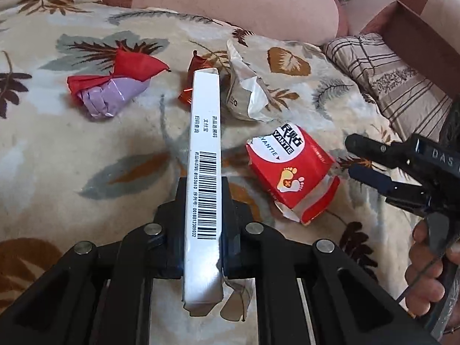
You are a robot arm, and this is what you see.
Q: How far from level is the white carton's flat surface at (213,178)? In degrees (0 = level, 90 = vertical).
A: 14 deg.
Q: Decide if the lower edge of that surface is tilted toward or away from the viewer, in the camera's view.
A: Toward.
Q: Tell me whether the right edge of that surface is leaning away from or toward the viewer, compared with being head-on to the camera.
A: Away.
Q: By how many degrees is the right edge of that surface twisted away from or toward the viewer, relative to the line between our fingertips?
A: Away by 10 deg.
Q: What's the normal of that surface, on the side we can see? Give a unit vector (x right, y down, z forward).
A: (0.29, -0.37, -0.88)
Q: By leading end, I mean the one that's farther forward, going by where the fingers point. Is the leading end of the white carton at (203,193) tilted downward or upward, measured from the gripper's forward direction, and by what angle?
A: Up by 41 deg.
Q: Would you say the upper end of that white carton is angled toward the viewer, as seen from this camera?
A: No.
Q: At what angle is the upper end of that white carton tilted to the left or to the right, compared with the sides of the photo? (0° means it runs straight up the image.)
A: Right by 1 deg.
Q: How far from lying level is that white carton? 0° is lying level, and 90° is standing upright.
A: 11 deg.
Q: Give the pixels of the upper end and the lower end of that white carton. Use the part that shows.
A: (206,68) and (201,316)
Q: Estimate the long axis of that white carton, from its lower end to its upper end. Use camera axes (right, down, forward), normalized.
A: (-0.04, -0.93, 0.38)
